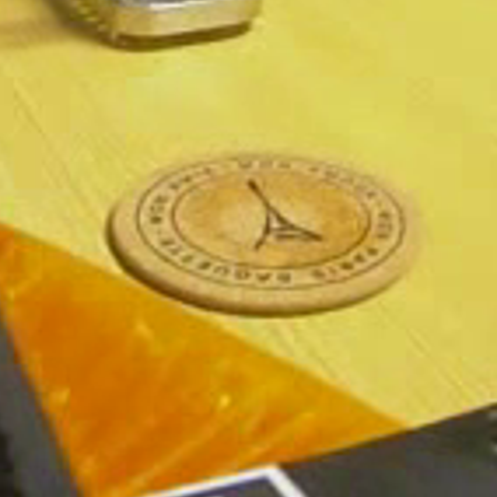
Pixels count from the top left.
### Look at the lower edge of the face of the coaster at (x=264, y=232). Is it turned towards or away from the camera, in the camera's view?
towards the camera

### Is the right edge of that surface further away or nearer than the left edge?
further away

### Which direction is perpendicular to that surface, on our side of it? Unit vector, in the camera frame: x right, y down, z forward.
x=0.18, y=-0.80, z=-0.57

